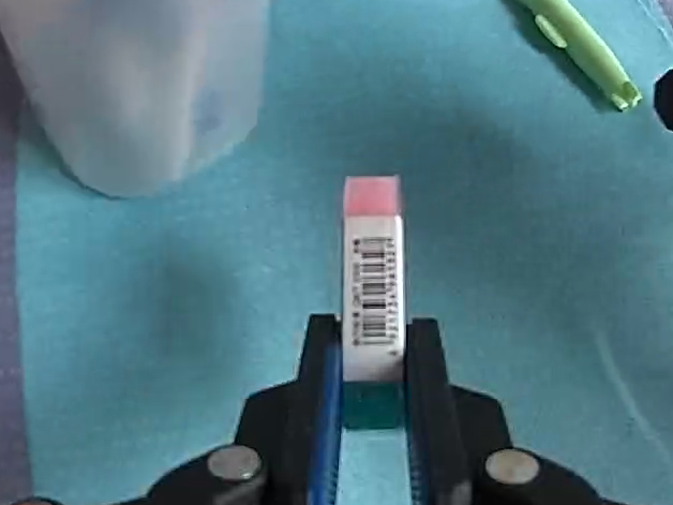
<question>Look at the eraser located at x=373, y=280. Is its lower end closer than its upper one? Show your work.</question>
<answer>Ends: lower x=375, y=383; upper x=371, y=176
Axis, upper to lower (right, down, forward): (0.00, 0.96, -0.28)
Result: yes</answer>
